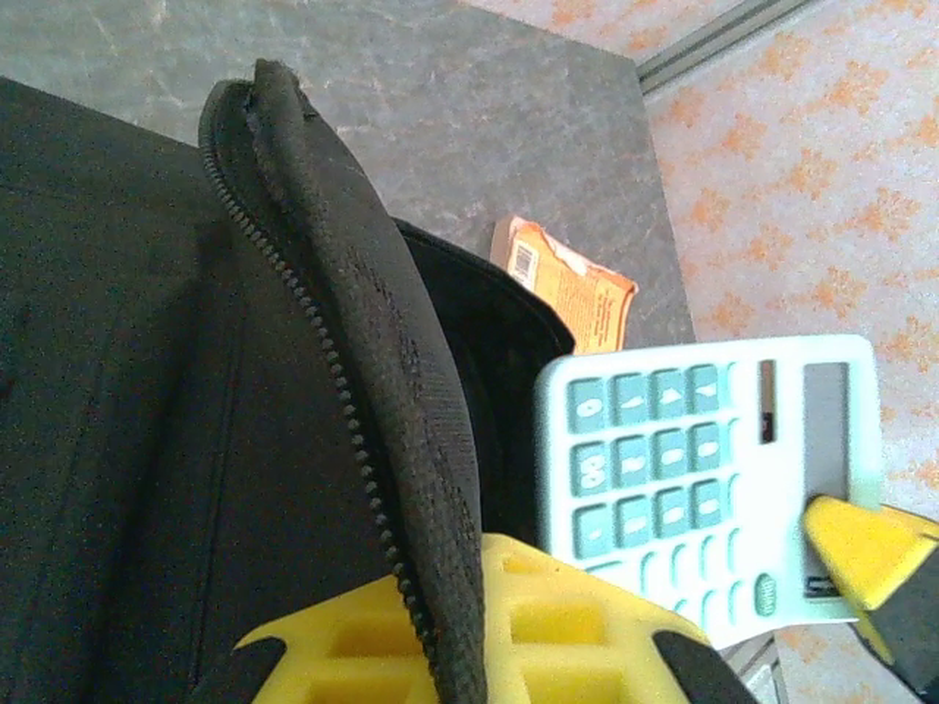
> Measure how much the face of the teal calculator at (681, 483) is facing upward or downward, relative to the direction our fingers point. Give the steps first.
Normal (right, down, forward): (0.40, 0.05, -0.92)
Fingers: (0.00, -0.43, 0.90)
Result: Up by 22°
